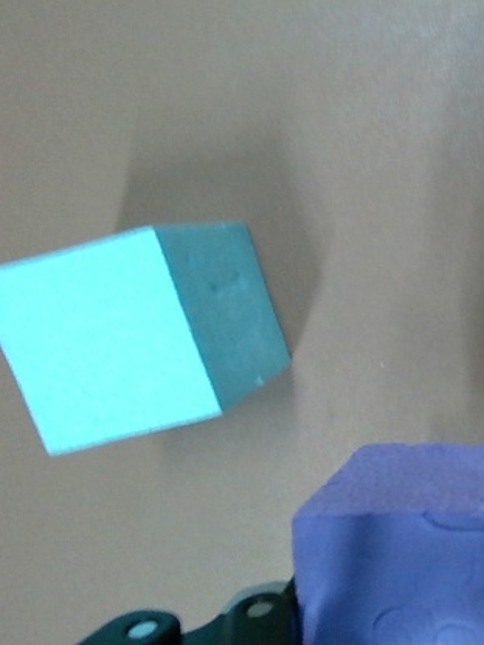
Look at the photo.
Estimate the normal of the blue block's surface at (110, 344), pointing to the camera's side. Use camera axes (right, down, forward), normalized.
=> (-0.41, 0.21, -0.89)
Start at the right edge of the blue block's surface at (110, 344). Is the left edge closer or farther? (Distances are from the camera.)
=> farther
